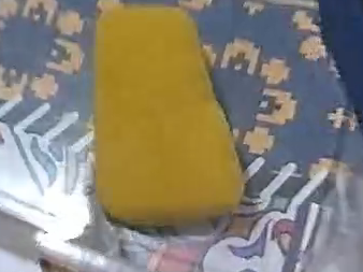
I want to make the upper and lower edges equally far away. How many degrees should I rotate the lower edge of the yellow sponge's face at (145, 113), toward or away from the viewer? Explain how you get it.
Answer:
Normal (right, down, forward): x=-0.04, y=-0.30, z=-0.95
Result: Turn it 20° away from the viewer
